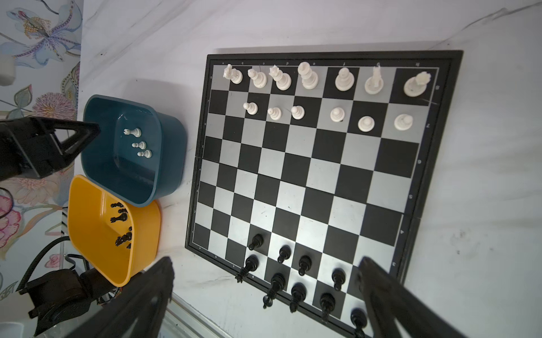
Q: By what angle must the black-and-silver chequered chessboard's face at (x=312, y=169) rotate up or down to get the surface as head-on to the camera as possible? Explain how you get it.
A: Normal (right, down, forward): x=-0.39, y=0.08, z=-0.92
Result: turn it 5 degrees up
